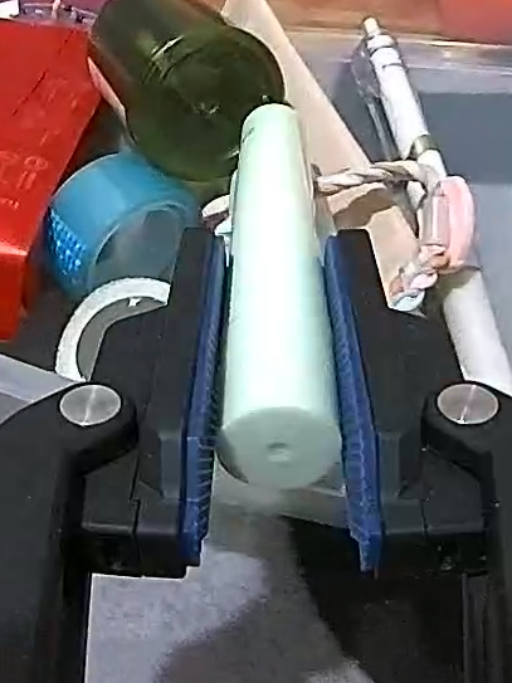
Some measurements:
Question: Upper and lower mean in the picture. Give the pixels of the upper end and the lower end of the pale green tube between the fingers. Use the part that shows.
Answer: 271,105 and 284,488

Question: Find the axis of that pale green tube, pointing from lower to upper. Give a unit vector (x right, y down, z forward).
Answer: [0.00, -0.64, 0.77]

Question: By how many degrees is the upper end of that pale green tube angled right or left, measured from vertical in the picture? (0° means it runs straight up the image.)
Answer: 2° left

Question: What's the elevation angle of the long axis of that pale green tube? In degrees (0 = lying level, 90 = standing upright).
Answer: 30°

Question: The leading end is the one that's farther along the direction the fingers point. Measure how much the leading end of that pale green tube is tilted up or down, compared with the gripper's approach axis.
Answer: 5° up

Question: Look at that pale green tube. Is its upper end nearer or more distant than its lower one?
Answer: More distant

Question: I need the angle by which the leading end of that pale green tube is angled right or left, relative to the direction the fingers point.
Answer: 0°

